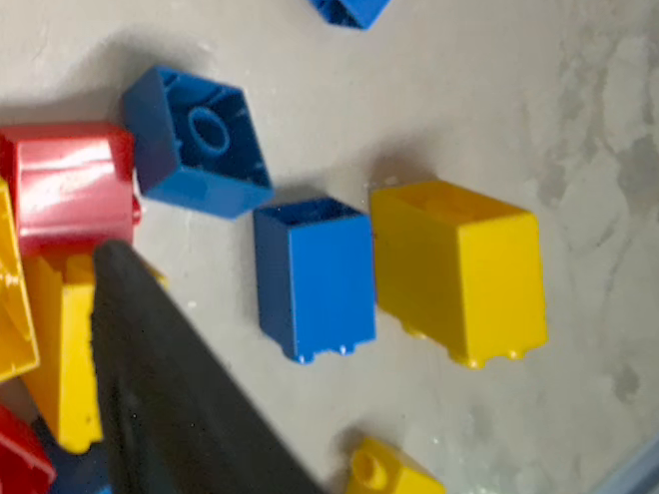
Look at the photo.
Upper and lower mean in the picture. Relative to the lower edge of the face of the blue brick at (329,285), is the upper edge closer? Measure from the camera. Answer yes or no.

yes

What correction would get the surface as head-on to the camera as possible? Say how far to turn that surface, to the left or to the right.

turn it 42° left

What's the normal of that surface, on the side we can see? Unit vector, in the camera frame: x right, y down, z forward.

(0.63, 0.32, -0.70)

